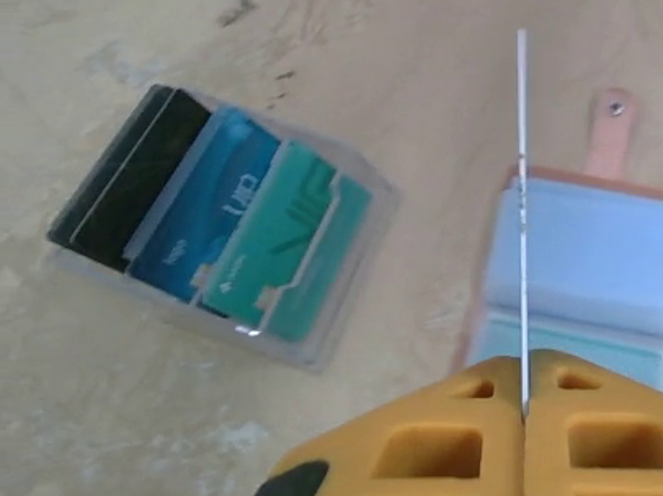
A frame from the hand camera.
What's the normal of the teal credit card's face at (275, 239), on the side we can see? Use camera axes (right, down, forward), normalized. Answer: [0.53, -0.01, -0.85]
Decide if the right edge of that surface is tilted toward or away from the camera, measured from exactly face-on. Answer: Away from the camera
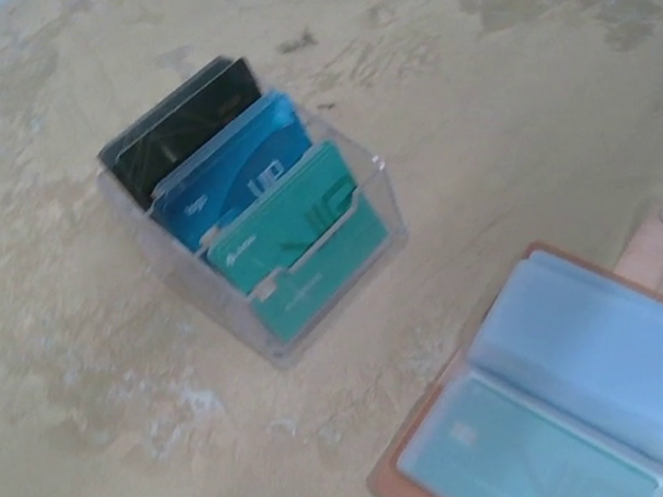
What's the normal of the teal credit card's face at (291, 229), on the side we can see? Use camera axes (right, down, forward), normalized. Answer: [0.54, -0.08, -0.84]
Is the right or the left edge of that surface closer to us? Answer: The left edge
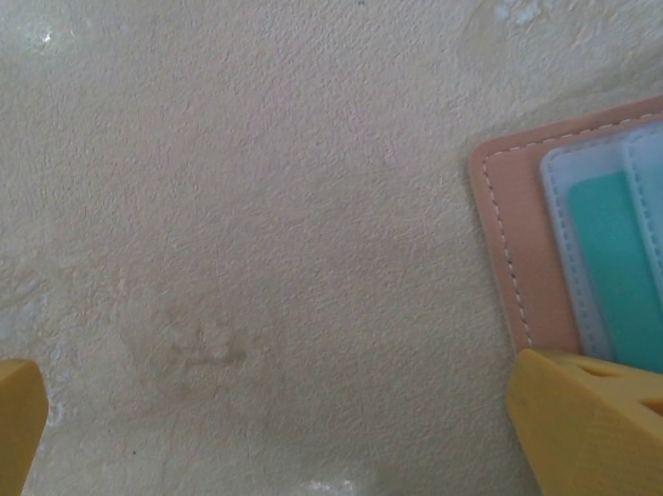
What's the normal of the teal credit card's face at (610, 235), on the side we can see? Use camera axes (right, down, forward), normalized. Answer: [-0.41, 0.00, -0.91]
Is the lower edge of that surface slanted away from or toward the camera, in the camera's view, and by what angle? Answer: 1° toward the camera
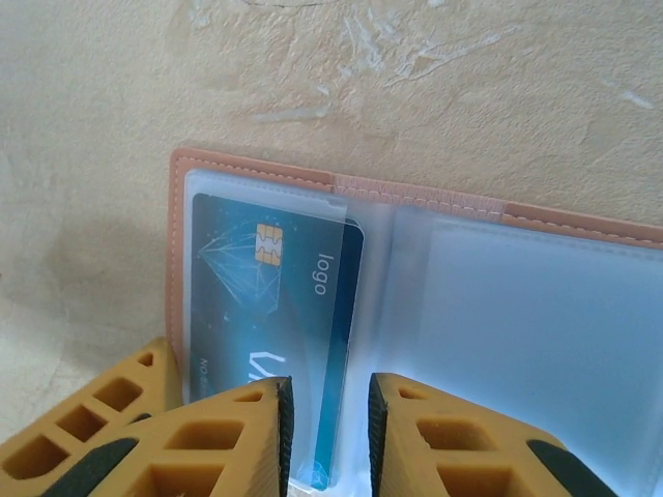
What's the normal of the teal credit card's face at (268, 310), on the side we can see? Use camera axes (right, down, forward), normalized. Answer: [-0.40, 0.24, -0.88]
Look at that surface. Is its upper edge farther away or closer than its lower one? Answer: Closer
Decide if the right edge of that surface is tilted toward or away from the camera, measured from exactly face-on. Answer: Toward the camera
